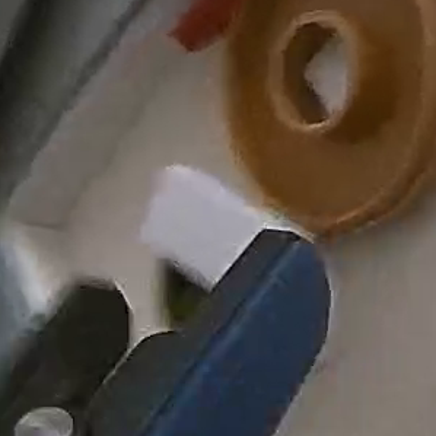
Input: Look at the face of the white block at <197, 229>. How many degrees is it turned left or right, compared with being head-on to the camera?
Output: 46° left
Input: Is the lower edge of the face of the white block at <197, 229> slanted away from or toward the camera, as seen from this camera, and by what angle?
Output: 7° toward the camera
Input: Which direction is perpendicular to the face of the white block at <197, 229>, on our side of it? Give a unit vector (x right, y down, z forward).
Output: (-0.70, -0.10, -0.71)
